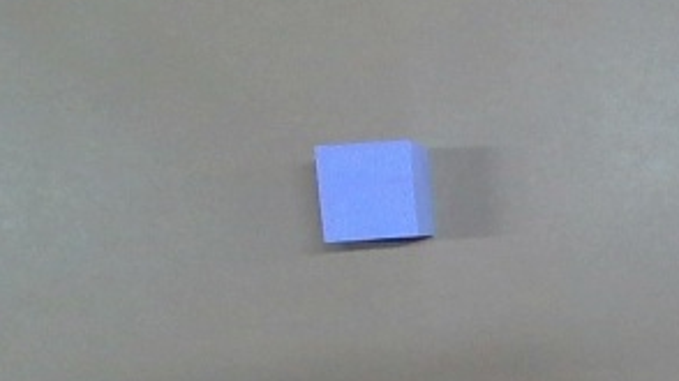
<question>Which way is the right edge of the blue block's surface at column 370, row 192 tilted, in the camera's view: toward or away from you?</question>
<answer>Toward</answer>
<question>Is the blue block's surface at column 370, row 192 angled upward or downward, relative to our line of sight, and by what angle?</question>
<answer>Up by 2 deg</answer>
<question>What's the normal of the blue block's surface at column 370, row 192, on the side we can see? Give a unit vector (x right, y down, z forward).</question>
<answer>(-0.28, -0.03, -0.96)</answer>
